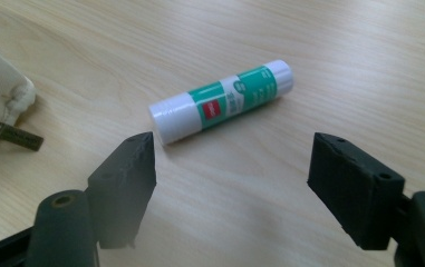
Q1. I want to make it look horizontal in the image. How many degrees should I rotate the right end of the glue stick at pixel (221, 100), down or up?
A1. Turn it 22 degrees down.

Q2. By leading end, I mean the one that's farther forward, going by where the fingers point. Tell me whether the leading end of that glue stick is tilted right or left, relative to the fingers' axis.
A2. Right.

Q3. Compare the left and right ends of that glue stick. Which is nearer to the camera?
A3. The left end.

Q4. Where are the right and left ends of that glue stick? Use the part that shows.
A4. (291, 72) and (155, 127)

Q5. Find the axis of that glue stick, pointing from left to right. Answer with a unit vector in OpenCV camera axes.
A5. (0.88, -0.39, 0.27)

